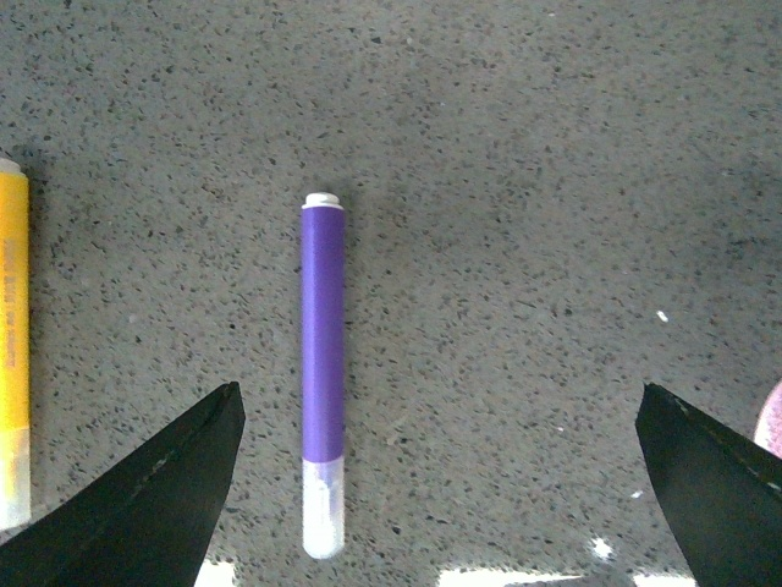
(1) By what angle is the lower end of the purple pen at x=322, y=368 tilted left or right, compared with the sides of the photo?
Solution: 0°
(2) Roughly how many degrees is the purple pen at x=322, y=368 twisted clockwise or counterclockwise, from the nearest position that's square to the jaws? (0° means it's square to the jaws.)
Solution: 2° counterclockwise
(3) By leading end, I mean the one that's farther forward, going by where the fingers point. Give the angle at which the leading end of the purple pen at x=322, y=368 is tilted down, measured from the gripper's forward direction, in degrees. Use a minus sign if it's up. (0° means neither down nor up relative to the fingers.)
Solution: -60
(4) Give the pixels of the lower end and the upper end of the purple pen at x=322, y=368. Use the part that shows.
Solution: x=323, y=558 and x=322, y=193
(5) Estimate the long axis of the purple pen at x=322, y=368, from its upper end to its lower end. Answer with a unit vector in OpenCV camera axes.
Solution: [0.00, 1.00, -0.02]
